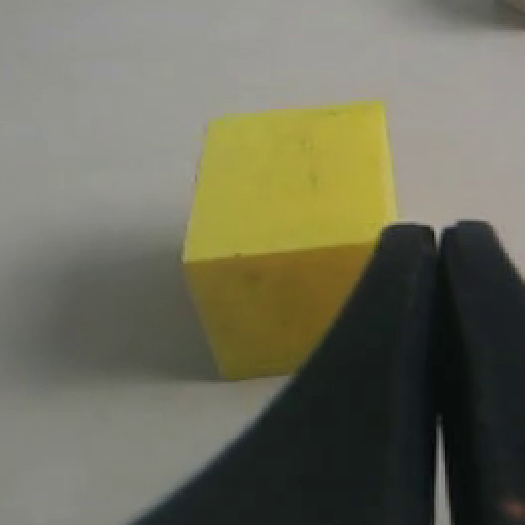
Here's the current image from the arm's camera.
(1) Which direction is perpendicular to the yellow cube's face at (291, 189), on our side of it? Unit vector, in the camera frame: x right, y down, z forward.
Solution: x=-0.21, y=-0.63, z=-0.75
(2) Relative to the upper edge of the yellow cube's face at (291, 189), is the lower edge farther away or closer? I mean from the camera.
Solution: closer
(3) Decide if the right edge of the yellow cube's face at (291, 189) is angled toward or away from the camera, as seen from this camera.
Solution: toward
